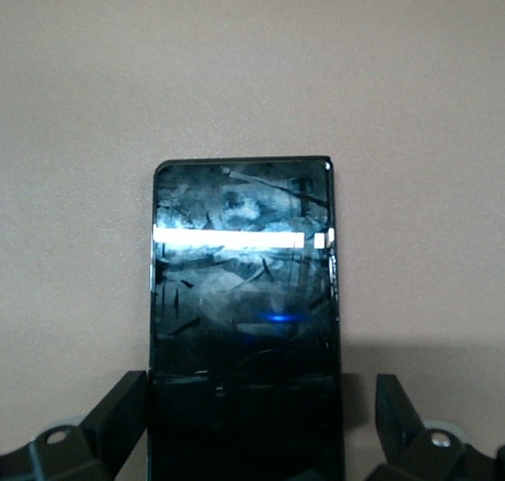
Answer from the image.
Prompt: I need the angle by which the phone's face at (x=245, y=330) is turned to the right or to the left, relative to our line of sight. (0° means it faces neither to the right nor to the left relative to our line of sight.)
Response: 6° to the left.

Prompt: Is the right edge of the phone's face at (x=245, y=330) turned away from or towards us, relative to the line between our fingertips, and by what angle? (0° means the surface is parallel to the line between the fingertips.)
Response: 0°.

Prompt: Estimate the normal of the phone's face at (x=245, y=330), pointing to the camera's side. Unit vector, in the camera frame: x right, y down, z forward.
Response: [-0.09, -0.12, -0.99]

